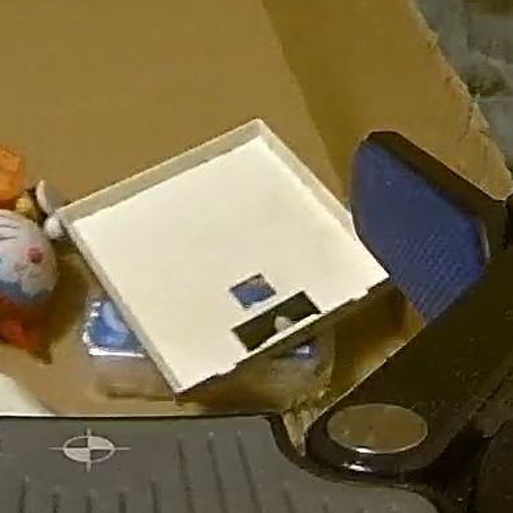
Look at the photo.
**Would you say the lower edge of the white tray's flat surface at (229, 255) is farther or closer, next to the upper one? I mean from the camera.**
Closer

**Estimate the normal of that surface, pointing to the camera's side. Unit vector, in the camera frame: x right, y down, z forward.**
[0.01, -0.58, -0.81]

